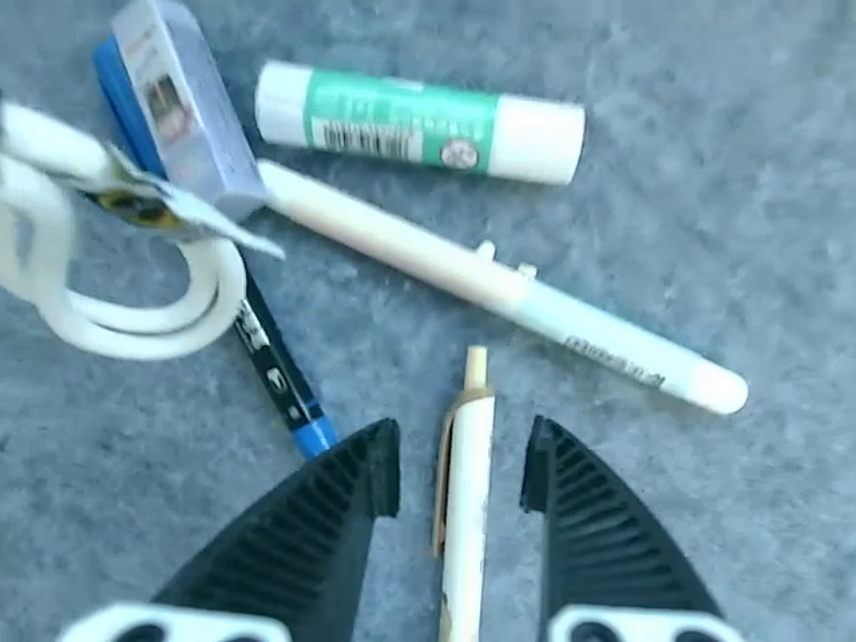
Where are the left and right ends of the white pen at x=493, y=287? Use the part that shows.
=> x=254, y=176 and x=744, y=403
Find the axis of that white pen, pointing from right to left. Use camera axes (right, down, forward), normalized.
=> [-0.90, -0.42, 0.06]
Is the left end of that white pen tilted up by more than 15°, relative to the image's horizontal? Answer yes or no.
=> Yes.
